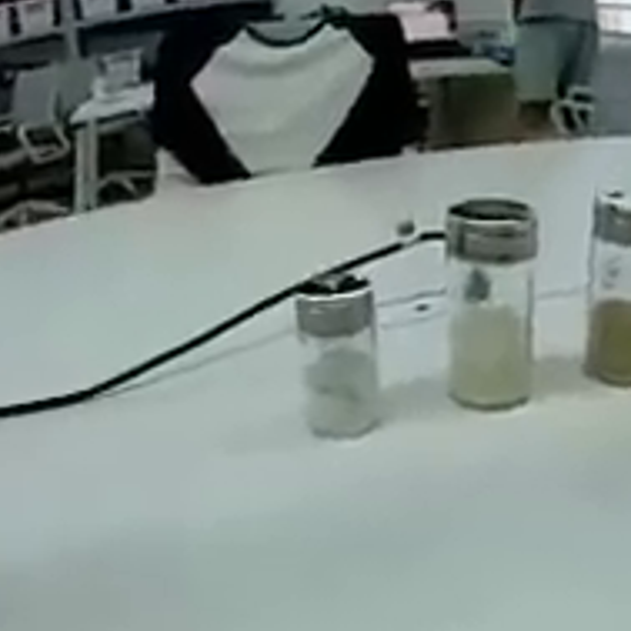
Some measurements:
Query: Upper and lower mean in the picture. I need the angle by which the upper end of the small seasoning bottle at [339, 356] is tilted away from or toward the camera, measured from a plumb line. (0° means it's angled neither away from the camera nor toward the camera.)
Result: 2 degrees away
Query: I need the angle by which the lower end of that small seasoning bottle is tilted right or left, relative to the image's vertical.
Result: 5 degrees right
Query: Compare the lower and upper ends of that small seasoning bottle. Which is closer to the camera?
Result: upper
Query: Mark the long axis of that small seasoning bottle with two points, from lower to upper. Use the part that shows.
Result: [346, 436] and [333, 276]
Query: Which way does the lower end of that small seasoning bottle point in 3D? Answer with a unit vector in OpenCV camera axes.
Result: [0.09, 0.93, 0.37]
